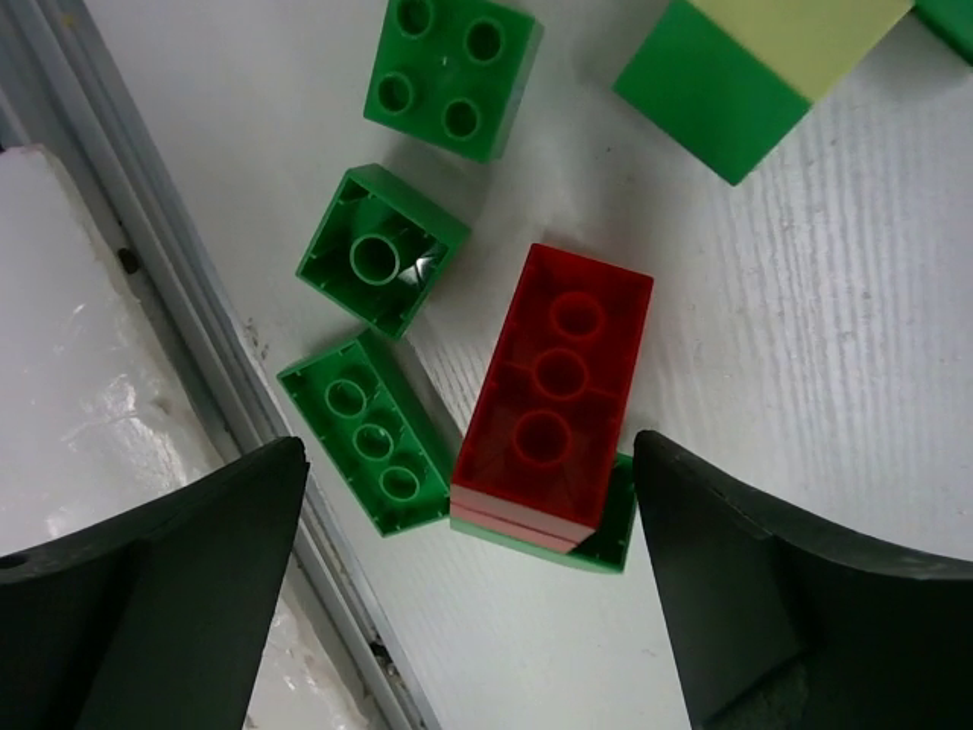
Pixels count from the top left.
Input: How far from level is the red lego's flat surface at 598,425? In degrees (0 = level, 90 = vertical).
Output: 52°
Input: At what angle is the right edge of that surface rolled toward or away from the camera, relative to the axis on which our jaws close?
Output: 3° away
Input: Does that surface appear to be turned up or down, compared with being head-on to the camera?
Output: up
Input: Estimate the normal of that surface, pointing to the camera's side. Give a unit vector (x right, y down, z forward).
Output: x=0.03, y=-0.45, z=-0.89
